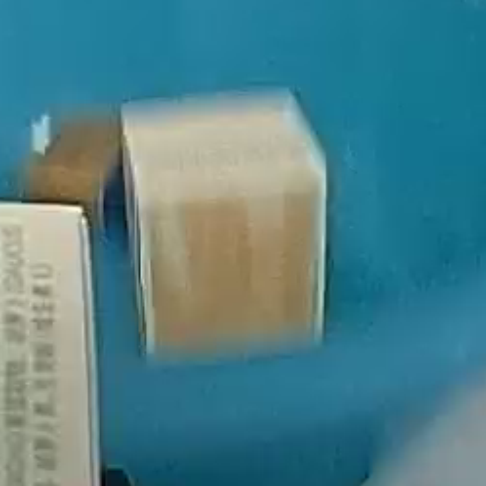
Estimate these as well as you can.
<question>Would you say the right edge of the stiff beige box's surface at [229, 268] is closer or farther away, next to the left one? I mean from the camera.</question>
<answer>Farther away</answer>
